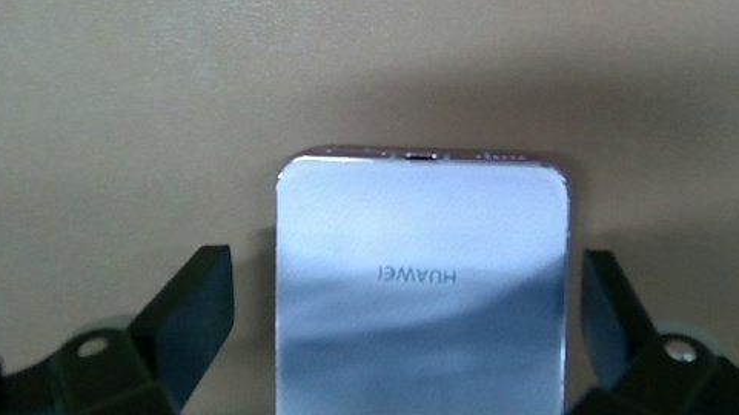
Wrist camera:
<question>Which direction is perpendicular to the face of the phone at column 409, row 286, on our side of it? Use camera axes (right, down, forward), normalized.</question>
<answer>x=-0.17, y=0.26, z=-0.95</answer>
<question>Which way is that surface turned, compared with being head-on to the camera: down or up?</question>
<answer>Down.</answer>
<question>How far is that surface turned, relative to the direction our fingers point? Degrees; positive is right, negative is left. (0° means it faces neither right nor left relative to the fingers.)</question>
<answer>-3</answer>
